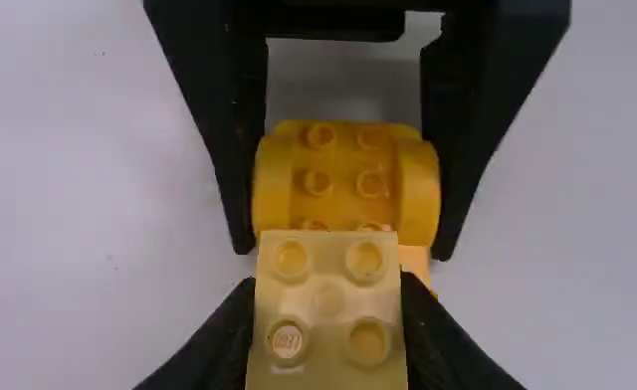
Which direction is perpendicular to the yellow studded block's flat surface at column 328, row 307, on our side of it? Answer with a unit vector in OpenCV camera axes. (-0.03, -0.39, -0.92)
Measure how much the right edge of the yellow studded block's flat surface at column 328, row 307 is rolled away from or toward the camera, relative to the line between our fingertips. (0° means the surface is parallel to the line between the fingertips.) 0°
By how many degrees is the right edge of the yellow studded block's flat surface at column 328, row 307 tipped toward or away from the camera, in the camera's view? 0°
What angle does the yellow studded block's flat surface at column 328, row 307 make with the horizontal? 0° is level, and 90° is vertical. 5°
